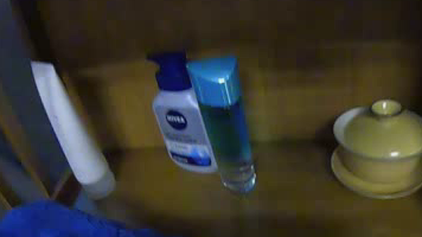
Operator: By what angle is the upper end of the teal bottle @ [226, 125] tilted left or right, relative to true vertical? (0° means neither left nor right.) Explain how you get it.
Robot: Ends: upper [212, 58]; lower [241, 193]
Axis, lower to upper (right, down, forward): [-0.18, -0.81, -0.55]
Up: [-0.22, -0.83, -0.52]
Result: 2° right
